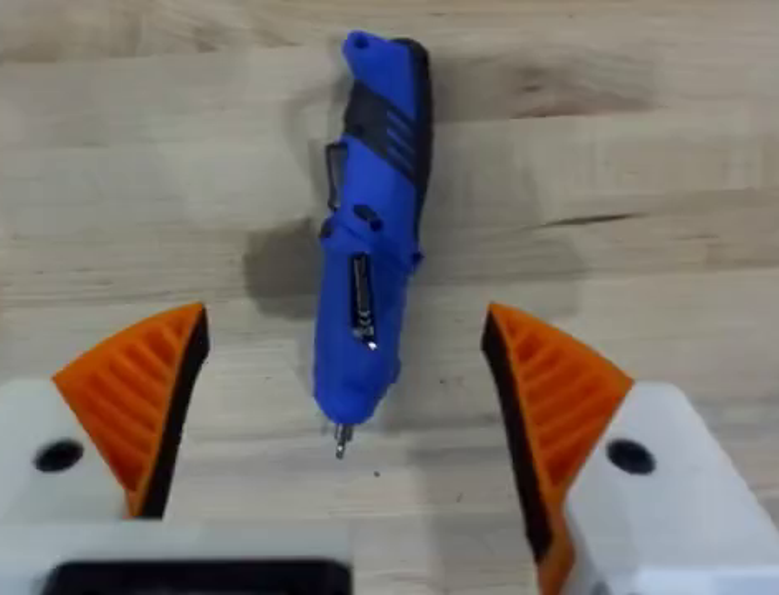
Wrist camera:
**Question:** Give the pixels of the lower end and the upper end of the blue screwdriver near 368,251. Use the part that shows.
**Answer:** 343,457 and 395,35

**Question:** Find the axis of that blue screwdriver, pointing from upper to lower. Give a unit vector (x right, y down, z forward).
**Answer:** x=-0.13, y=0.98, z=0.15

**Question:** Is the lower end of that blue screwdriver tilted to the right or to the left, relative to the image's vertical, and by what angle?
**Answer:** 7 degrees left

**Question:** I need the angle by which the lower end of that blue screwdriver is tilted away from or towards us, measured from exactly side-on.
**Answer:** 5 degrees away

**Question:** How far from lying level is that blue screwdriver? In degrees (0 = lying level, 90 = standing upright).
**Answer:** 3 degrees

